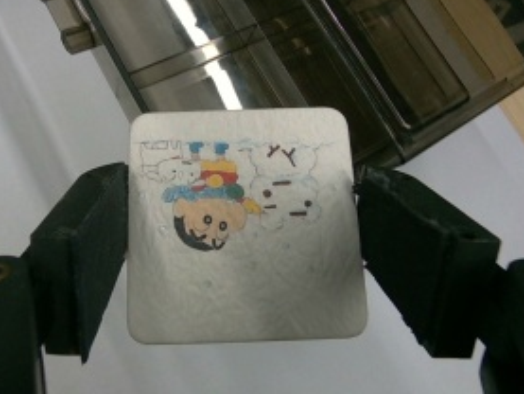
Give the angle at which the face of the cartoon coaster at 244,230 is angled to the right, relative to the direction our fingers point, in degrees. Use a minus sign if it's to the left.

0

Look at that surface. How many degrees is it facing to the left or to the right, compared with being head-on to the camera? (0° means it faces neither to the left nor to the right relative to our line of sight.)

Right by 5 degrees

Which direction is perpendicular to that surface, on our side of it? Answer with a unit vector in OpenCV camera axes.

x=0.13, y=-0.11, z=-0.99

